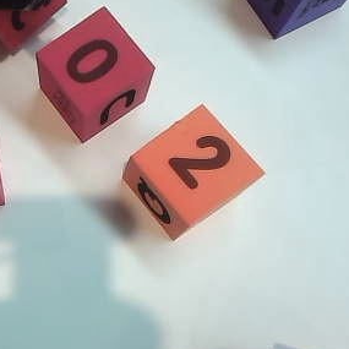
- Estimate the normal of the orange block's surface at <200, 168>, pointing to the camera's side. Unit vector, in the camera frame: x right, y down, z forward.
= x=0.17, y=-0.25, z=-0.95
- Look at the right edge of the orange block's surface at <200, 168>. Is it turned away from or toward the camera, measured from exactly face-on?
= away from the camera
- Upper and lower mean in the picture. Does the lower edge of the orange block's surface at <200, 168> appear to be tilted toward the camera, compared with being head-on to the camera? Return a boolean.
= true
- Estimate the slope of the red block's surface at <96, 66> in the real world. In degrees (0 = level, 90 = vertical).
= 1 degree
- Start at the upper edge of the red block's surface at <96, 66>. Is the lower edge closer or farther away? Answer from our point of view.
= closer
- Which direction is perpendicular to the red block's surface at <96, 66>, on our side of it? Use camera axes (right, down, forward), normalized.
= x=0.17, y=-0.25, z=-0.95
